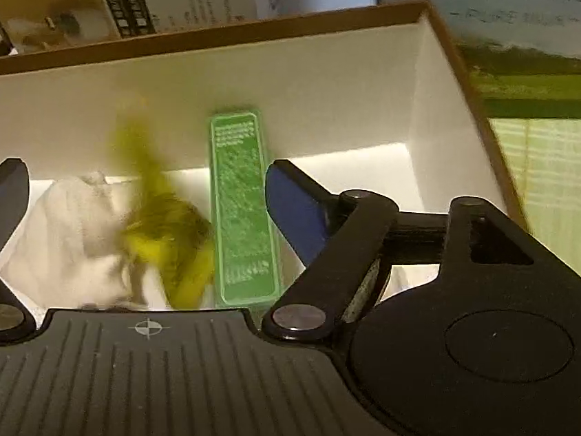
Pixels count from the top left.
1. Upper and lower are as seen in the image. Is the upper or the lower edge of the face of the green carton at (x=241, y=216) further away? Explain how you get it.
Normal (right, down, forward): [-0.04, -0.45, -0.89]
Result: Upper
